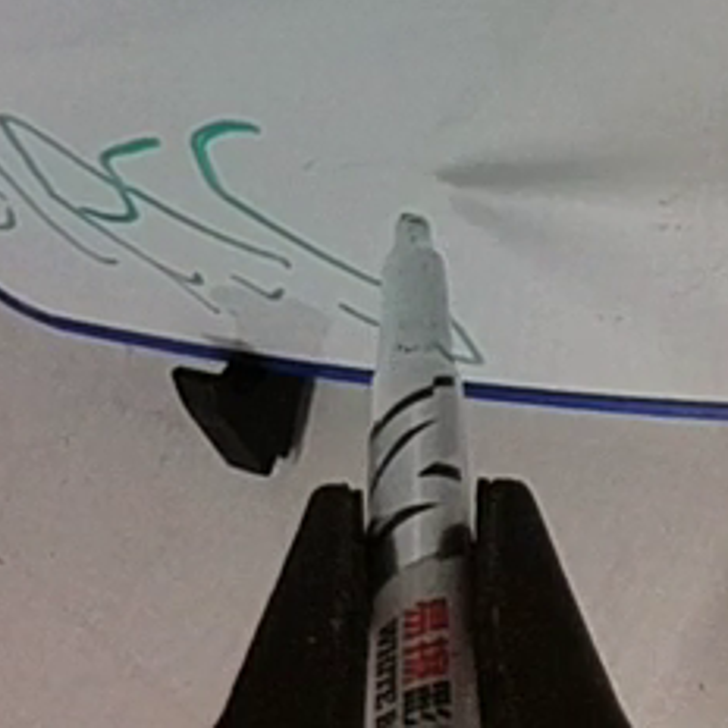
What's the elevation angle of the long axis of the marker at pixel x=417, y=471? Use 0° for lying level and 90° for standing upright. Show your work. Ends: upper x=413, y=214; lower x=423, y=727
Axis, lower to upper (right, down, forward): (0.03, -0.58, 0.81)
Up: (-0.52, -0.15, -0.84)
Result: 38 degrees
